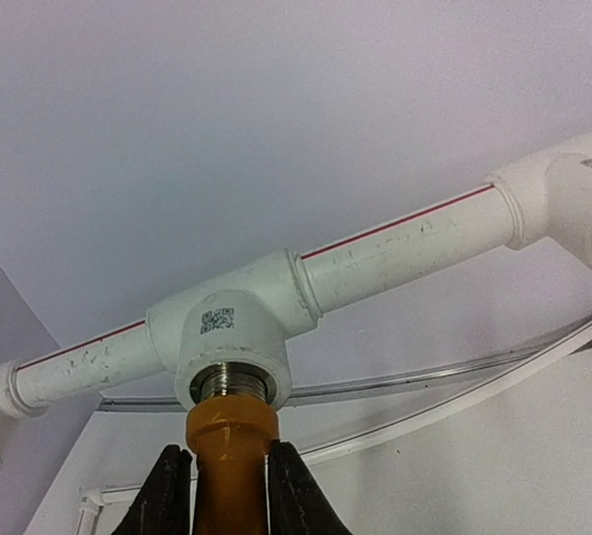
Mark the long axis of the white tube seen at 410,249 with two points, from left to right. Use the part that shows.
311,285 and 509,211
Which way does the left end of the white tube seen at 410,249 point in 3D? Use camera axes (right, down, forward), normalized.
x=-0.94, y=0.33, z=0.03
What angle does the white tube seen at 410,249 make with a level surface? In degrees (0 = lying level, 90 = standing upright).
2°.
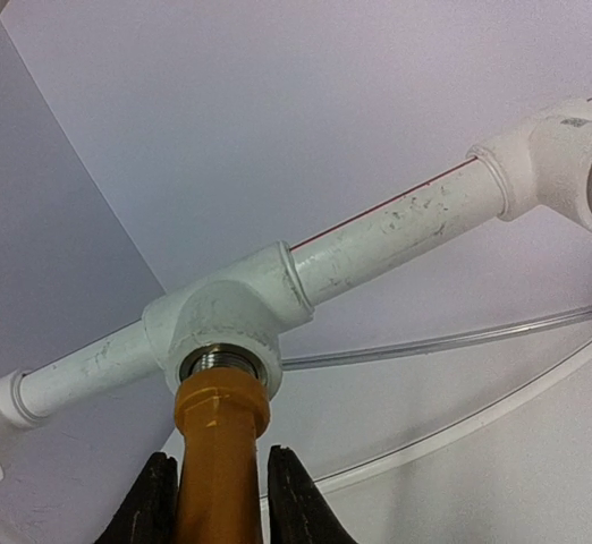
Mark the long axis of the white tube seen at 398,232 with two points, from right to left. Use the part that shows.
495,179 and 300,282
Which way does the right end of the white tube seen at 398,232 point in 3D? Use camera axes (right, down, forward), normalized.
x=0.89, y=-0.45, z=-0.12
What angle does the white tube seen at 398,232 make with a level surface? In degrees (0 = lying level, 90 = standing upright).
2°.
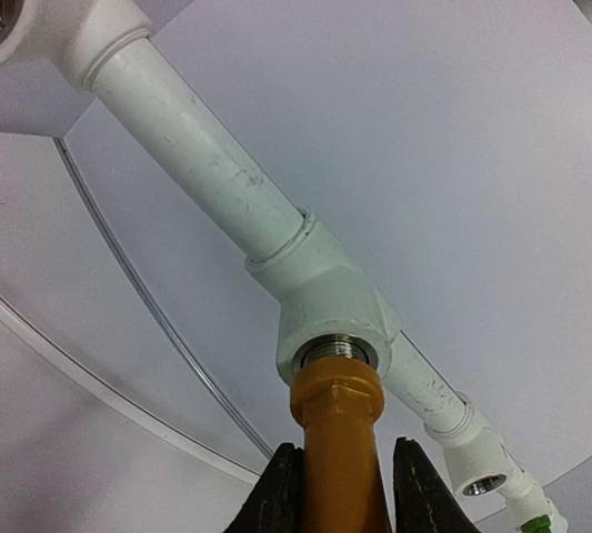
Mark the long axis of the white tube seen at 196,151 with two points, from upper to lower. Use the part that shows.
112,55 and 283,245
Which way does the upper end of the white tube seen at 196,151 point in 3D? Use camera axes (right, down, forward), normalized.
x=-0.63, y=-0.66, z=-0.40
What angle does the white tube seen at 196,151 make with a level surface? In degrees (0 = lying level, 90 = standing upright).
0°.
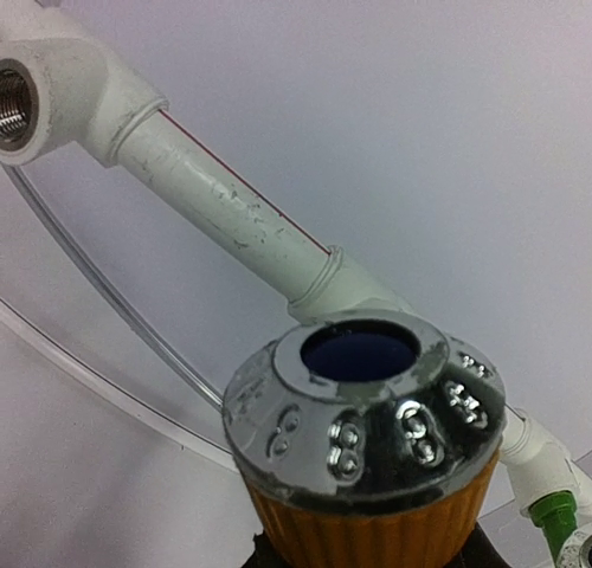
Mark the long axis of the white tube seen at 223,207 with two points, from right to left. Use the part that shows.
314,282 and 134,130
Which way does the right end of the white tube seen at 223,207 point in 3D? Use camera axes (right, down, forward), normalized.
x=0.73, y=0.58, z=0.37
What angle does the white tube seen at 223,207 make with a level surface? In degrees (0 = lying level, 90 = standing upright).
2°.
